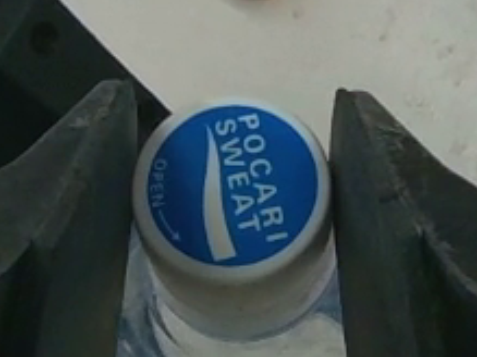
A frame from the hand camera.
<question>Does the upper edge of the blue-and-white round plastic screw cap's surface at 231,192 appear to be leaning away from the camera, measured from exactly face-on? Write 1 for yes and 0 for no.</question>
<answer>1</answer>
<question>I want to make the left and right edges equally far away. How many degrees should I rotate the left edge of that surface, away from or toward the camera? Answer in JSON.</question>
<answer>{"turn": "toward", "degrees": 4}</answer>
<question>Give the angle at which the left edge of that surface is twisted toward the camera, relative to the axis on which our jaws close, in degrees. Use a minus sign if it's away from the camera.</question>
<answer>-3</answer>
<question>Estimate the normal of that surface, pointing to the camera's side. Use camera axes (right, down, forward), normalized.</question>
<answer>x=-0.06, y=-0.30, z=-0.95</answer>
